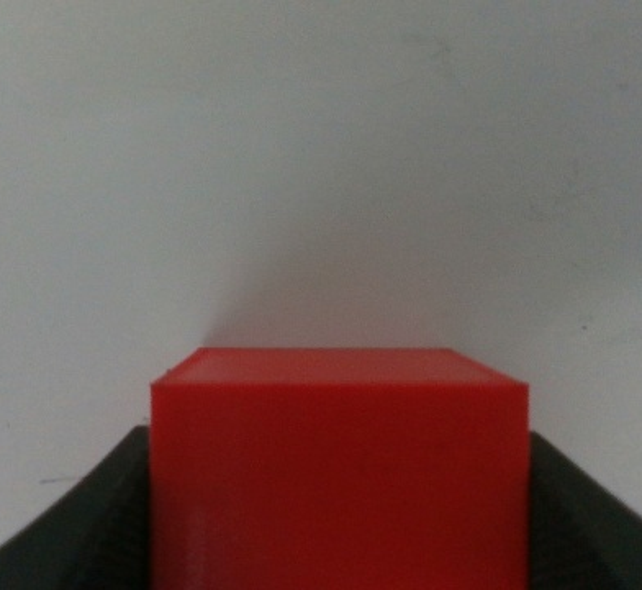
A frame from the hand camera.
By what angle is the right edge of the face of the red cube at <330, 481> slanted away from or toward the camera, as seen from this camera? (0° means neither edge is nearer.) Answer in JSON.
{"direction": "away", "degrees": 5}
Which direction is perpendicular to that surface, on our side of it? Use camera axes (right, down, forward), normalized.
(0.07, -0.01, -1.00)
